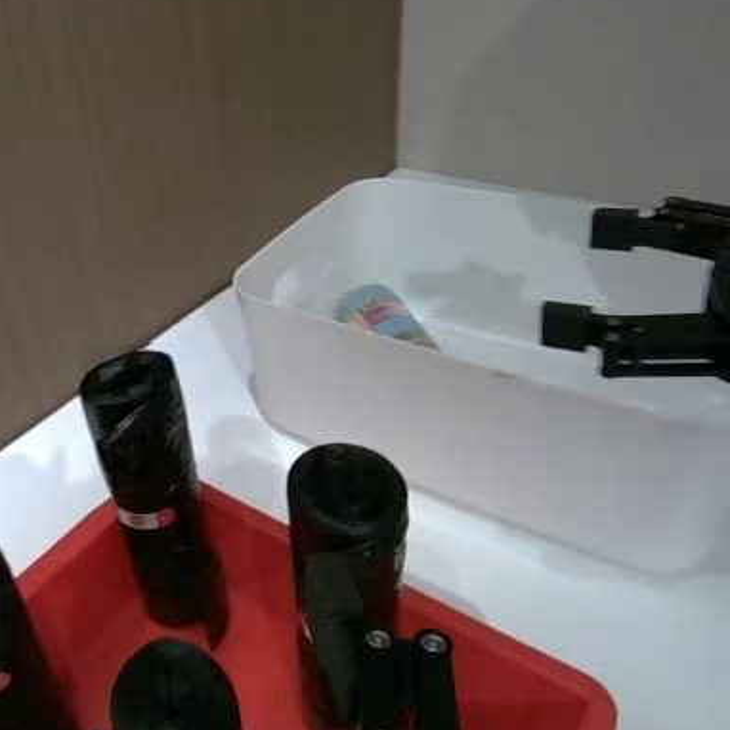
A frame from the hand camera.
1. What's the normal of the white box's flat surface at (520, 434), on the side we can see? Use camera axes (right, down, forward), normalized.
[-0.46, 0.60, -0.65]
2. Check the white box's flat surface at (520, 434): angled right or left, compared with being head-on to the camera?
left
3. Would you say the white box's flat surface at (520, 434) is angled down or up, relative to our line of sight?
down
